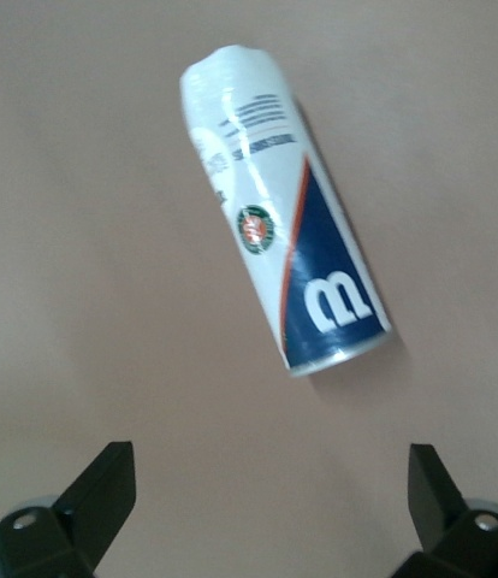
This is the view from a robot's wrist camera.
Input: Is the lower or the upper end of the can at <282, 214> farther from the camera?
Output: Upper.
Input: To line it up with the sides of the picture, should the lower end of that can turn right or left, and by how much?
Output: Turn it left by 23 degrees.
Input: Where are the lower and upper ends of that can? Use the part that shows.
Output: <345, 359> and <212, 52>
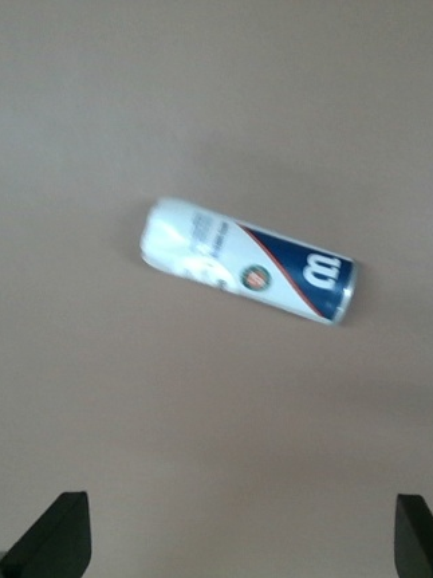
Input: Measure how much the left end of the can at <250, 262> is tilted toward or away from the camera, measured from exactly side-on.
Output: Away by 3 degrees.
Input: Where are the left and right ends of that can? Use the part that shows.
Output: <146, 227> and <351, 297>
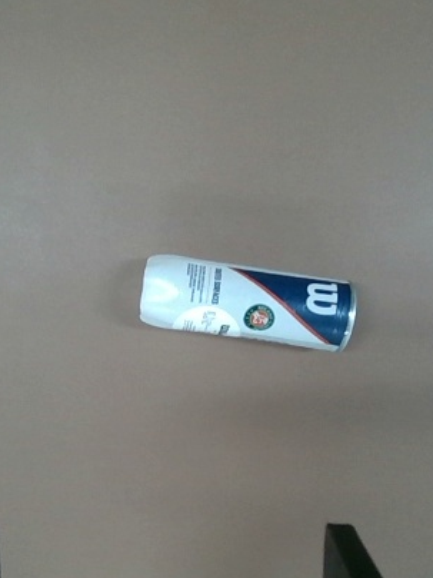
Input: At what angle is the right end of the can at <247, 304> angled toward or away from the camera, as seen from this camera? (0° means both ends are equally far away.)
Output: Away by 5 degrees.
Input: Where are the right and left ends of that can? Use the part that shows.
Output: <354, 321> and <141, 287>
